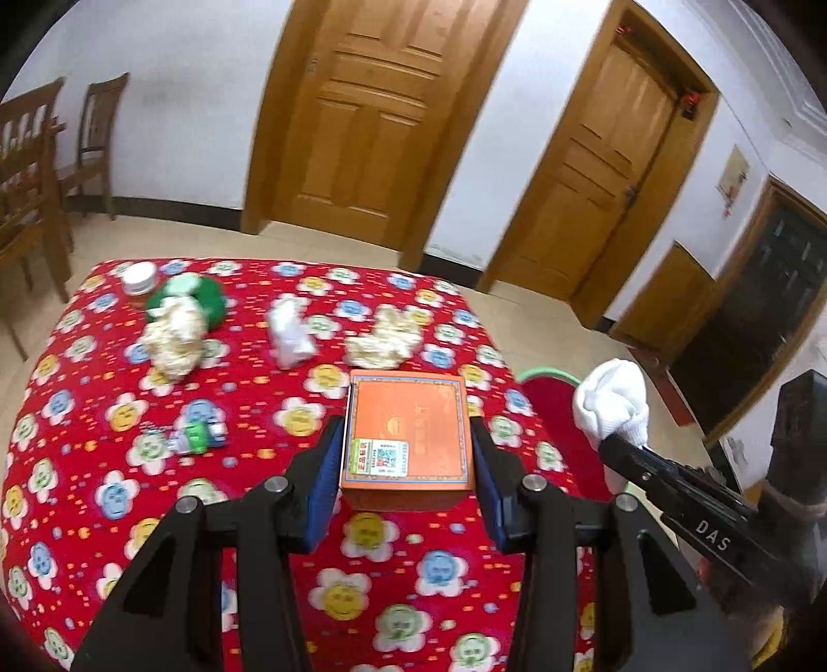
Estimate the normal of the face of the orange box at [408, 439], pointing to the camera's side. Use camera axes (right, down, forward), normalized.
(0.09, -0.58, -0.81)

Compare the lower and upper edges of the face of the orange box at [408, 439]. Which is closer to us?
lower

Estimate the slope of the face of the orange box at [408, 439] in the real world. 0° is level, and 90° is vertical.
19°

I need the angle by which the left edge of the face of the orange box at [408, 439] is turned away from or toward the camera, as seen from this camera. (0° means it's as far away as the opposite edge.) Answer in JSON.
{"direction": "toward", "degrees": 4}

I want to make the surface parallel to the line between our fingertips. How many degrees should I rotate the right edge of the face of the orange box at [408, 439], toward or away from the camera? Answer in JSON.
{"turn": "toward", "degrees": 4}

